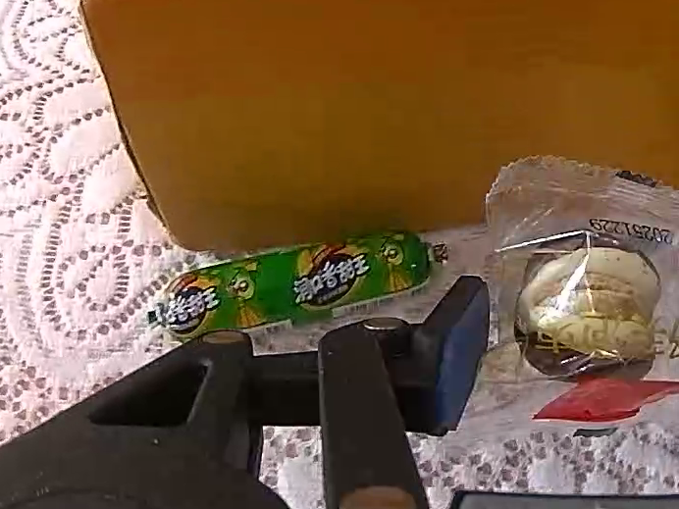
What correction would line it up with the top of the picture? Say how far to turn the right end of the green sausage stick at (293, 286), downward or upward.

Turn it downward by 10 deg.

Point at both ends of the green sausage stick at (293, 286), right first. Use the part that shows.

(435, 259) and (152, 310)

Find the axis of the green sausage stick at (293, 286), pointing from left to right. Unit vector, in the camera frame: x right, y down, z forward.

(0.98, -0.19, 0.07)

